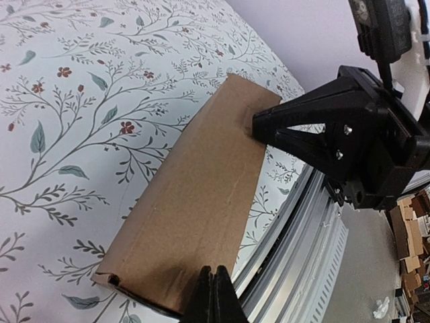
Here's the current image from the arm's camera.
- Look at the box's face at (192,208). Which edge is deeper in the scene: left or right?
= right
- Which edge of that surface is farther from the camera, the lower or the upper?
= upper
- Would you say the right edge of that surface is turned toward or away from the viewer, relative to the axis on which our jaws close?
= away
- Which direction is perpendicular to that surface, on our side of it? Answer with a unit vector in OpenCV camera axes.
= [0.48, -0.46, -0.74]
